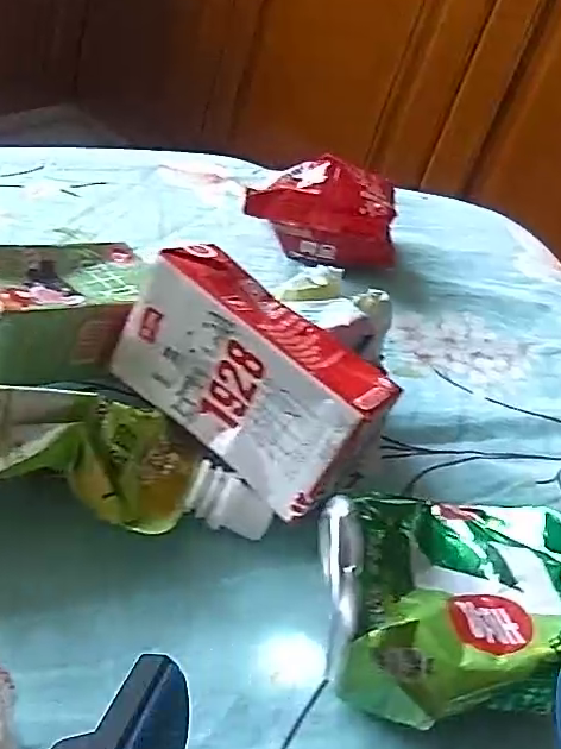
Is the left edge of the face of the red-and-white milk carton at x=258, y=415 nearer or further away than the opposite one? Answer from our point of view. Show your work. Normal (right, down, forward): x=-0.54, y=0.18, z=-0.82
Result: Further away.
